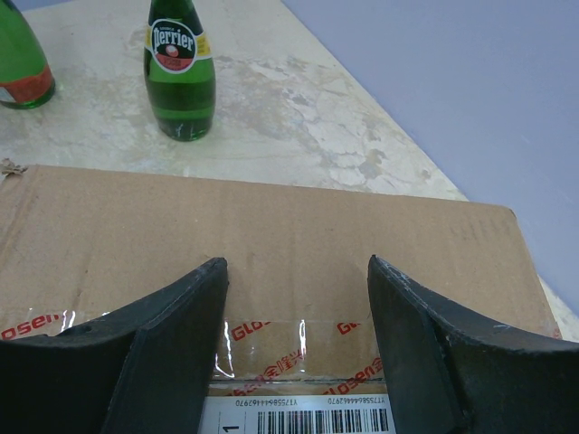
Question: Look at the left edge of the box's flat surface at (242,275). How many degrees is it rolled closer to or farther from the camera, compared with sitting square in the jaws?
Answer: closer to the camera by 8 degrees

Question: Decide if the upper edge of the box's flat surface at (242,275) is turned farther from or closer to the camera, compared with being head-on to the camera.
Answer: farther from the camera

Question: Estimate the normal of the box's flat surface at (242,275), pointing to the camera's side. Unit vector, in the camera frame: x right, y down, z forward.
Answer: (0.12, -0.51, -0.85)

